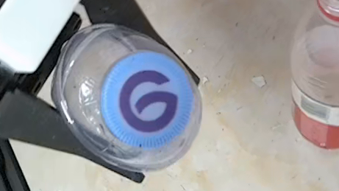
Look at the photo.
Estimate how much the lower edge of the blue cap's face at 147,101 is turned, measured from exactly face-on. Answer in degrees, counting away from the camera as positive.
5

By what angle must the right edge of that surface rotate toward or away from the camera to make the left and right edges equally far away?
turn it 7° toward the camera

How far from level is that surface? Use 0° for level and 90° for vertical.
33°

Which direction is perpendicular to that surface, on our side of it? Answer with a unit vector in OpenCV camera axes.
x=0.17, y=0.08, z=-0.98

